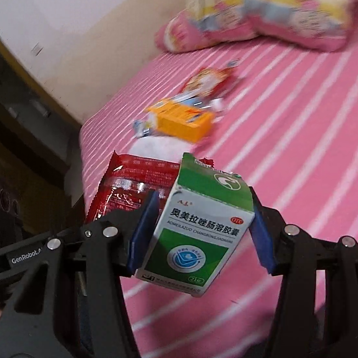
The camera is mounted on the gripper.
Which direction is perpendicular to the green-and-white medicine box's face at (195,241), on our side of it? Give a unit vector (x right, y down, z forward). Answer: (-0.04, 0.26, -0.96)
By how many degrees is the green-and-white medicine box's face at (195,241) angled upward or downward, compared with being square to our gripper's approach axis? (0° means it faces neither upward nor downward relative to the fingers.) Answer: 9 deg upward
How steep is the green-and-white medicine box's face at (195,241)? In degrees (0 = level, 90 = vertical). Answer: 58 deg
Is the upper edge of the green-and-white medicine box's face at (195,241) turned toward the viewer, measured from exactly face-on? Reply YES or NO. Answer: YES
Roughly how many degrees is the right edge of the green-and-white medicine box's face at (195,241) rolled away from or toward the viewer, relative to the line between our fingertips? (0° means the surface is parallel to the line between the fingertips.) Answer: 3 deg away from the viewer
